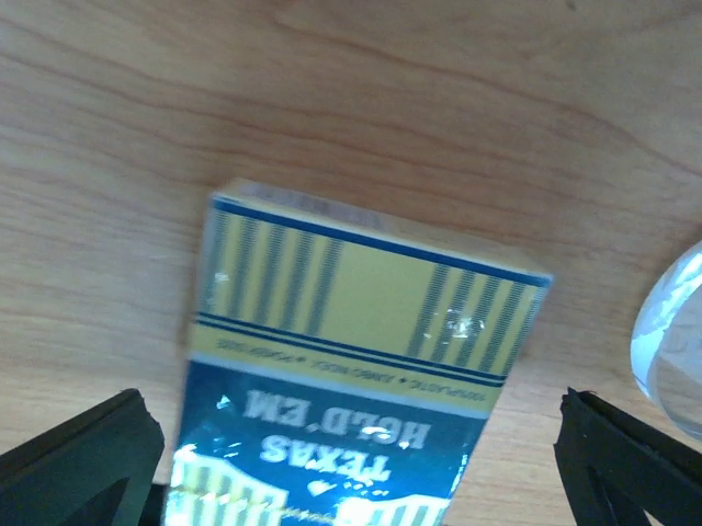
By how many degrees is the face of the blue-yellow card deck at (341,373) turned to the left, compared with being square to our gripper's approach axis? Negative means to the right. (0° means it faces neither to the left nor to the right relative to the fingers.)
-3
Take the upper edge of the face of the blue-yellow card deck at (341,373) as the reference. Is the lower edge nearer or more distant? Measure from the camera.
More distant
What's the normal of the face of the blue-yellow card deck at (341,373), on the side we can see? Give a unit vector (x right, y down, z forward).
[0.03, 0.34, -0.94]
